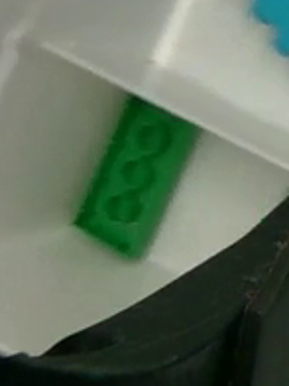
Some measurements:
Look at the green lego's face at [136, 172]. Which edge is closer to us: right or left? The right edge
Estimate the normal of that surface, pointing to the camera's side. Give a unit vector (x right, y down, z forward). x=-0.53, y=0.07, z=-0.85
